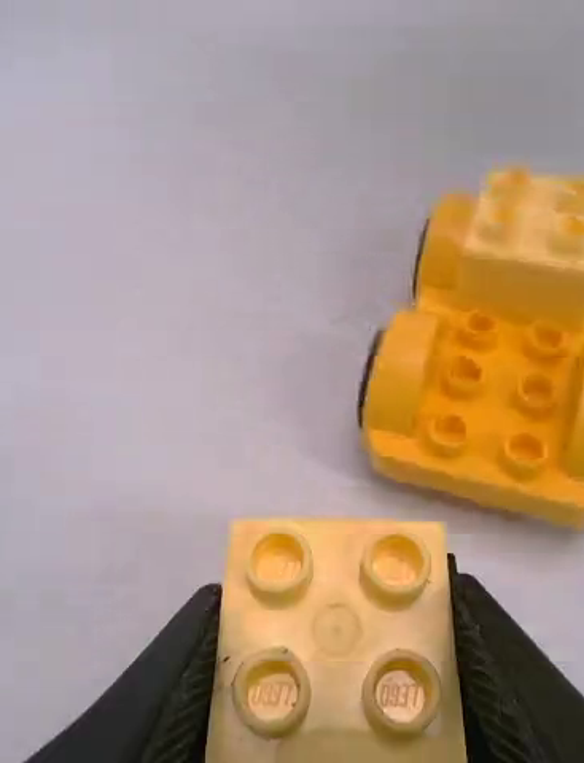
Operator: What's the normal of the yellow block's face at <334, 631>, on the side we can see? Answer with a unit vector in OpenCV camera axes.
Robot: [-0.06, -0.58, -0.81]
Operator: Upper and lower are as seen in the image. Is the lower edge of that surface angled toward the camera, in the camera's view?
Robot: Yes
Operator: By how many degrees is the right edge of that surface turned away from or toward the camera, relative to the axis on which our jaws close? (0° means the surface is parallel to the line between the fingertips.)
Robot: 0 degrees
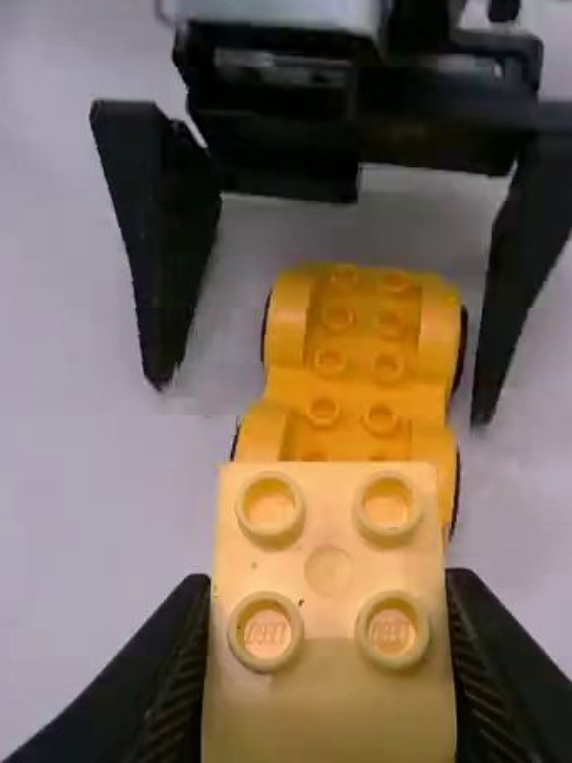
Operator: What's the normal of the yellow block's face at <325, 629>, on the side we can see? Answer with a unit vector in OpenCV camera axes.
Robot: [-0.06, -0.46, -0.89]
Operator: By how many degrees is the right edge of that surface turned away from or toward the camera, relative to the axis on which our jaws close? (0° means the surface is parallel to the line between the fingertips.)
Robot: 1 degree away
